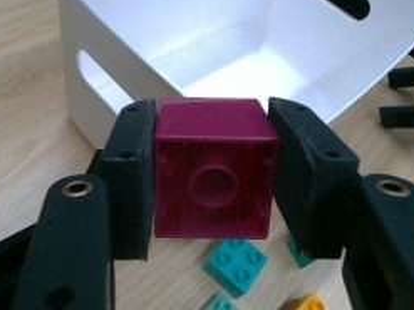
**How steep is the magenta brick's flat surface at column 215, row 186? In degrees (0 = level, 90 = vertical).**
56 degrees

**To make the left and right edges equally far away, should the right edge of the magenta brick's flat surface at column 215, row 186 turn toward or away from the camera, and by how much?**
Turn it 5 degrees toward the camera

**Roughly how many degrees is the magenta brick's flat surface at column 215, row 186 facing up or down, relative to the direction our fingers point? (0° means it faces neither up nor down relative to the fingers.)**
1 degree up

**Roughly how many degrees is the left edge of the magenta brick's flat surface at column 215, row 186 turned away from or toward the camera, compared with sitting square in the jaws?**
1 degree away from the camera

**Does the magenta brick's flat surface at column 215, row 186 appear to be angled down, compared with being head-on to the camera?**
Yes

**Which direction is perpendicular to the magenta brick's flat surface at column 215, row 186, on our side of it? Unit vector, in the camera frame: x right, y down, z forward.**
[0.06, 0.40, -0.91]

